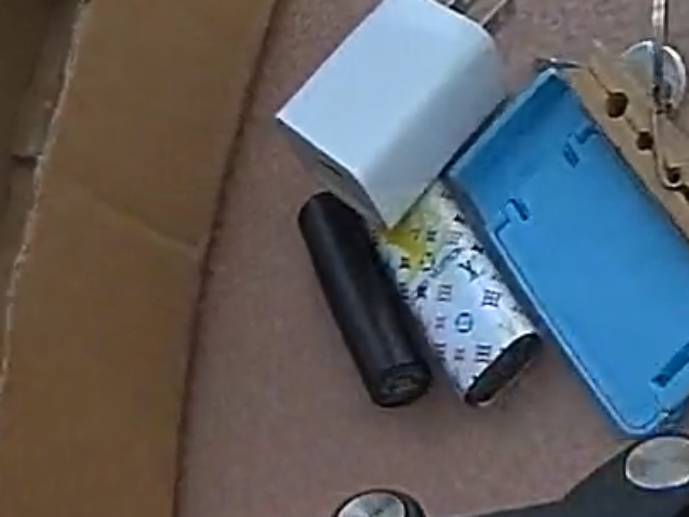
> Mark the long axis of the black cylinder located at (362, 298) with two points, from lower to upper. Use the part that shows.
(411, 402) and (318, 192)
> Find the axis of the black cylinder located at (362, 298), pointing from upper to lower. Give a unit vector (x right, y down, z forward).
(0.32, 0.74, -0.59)
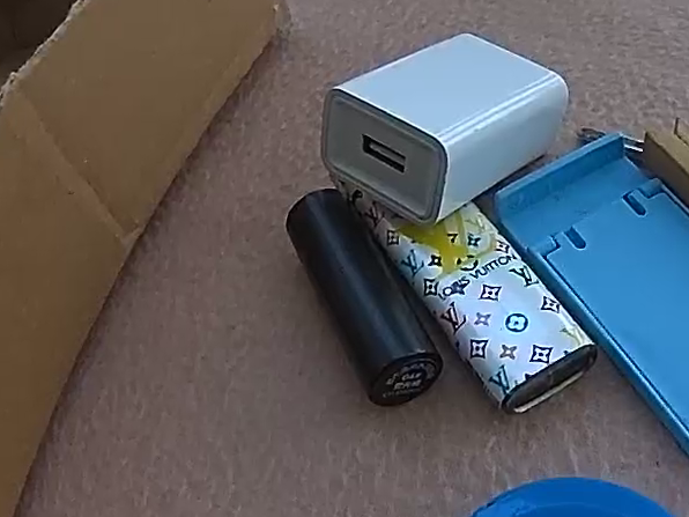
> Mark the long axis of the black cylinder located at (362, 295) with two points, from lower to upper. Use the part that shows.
(421, 395) and (306, 194)
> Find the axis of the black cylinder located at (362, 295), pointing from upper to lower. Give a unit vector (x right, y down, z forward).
(0.39, 0.67, -0.63)
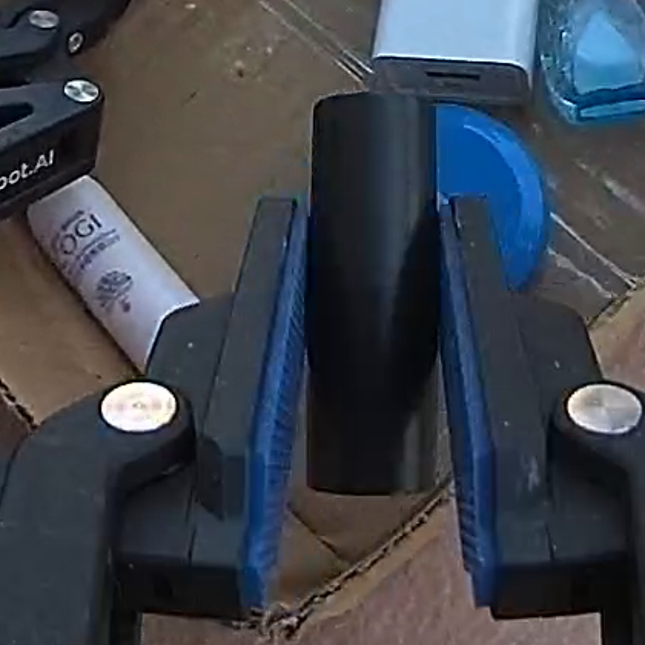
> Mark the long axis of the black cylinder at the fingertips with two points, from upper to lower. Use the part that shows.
(378, 93) and (364, 493)
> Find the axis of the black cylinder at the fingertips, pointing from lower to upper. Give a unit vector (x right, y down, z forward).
(0.04, -1.00, -0.06)
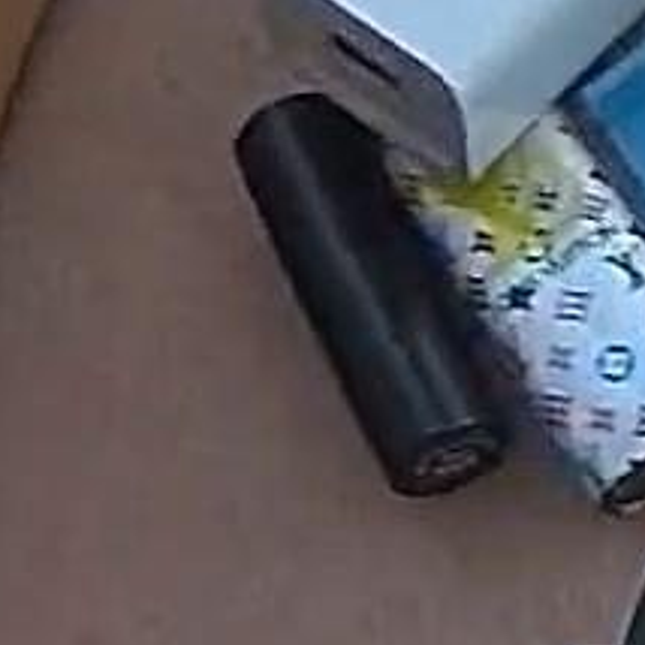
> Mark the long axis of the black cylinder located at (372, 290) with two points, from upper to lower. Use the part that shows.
(281, 98) and (470, 479)
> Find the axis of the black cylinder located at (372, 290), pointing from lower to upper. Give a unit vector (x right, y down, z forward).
(-0.39, -0.81, 0.44)
